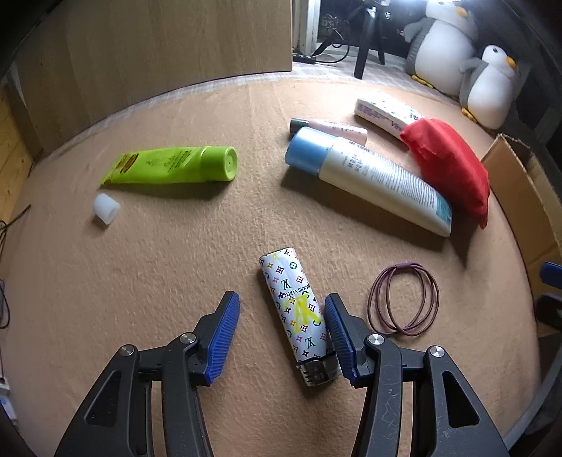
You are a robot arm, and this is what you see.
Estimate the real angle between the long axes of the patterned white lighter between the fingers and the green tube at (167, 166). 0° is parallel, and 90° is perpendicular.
61 deg

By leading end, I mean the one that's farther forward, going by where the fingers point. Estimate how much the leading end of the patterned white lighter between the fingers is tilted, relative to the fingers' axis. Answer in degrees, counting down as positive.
-50

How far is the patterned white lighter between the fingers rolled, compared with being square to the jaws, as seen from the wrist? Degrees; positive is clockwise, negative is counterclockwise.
-23

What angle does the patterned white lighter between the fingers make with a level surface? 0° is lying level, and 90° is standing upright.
1 deg

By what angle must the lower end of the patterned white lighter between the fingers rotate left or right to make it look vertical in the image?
turn it 19 deg left

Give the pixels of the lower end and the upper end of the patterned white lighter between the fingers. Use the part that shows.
(324, 383) and (277, 250)

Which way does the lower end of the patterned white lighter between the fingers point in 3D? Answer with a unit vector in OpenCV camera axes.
(0.31, 0.85, -0.43)

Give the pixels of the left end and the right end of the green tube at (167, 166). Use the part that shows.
(98, 173) and (237, 166)

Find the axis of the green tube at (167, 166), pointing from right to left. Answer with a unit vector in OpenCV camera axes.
(-0.98, -0.13, 0.18)

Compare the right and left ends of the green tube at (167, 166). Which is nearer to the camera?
right

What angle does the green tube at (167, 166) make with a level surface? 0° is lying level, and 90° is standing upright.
6 deg

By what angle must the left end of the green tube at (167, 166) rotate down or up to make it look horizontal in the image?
turn it 3 deg up

